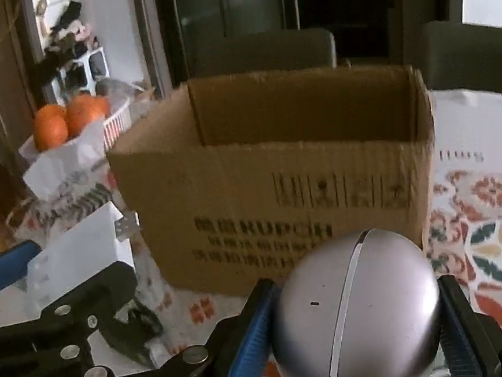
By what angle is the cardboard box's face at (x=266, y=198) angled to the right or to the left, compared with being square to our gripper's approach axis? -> Left by 6°
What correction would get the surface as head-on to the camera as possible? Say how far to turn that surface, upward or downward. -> Turn it up by 40°
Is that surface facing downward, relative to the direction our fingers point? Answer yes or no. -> Yes
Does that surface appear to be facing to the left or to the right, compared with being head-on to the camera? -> Left
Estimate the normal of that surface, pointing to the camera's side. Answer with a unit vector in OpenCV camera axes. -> x=-0.32, y=0.59, z=-0.74
